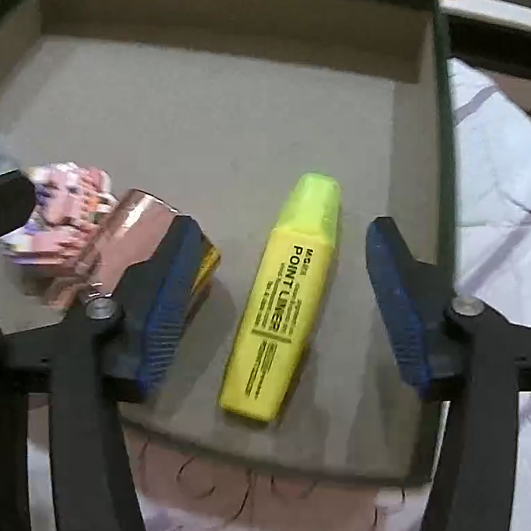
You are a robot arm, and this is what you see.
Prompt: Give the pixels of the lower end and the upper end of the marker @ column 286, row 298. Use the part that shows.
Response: column 244, row 419 and column 323, row 174

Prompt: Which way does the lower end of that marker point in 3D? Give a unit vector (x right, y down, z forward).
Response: (-0.31, 0.90, -0.30)

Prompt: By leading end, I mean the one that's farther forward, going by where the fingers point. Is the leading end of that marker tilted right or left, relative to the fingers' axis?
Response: Right.

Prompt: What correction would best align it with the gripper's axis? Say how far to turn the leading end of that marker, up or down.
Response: Turn it down by 37 degrees.

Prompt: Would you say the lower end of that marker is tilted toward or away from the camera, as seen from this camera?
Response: Toward.

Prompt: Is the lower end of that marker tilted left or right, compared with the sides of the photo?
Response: Left.

